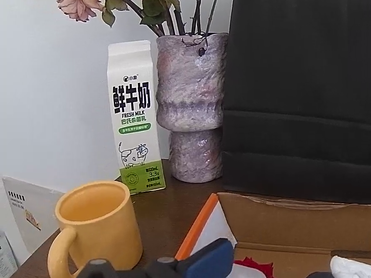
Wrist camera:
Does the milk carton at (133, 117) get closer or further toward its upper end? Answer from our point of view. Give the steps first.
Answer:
Ends: upper (128, 42); lower (145, 193)
Axis, lower to upper (right, down, forward): (-0.11, -0.95, -0.28)
Result: Closer
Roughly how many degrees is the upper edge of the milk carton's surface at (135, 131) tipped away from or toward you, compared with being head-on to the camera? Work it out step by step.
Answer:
Normal (right, down, forward): (0.19, 0.27, -0.94)
Result: Toward by 15 degrees
